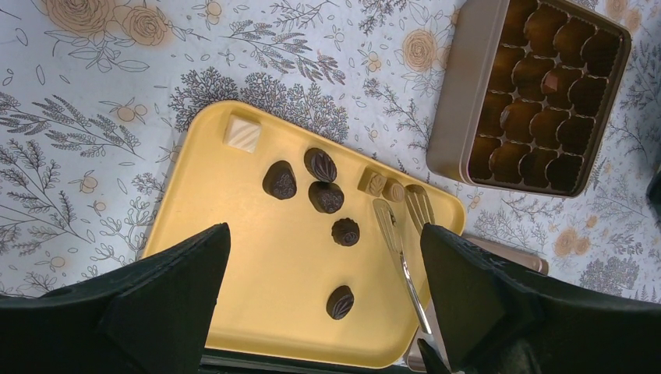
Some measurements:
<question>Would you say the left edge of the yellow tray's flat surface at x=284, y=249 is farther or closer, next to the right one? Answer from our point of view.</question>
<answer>closer</answer>
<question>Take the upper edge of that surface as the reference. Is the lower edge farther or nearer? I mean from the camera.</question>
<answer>farther</answer>
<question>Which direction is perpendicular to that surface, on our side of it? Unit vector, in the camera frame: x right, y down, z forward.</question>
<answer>(0.35, 0.23, -0.91)</answer>
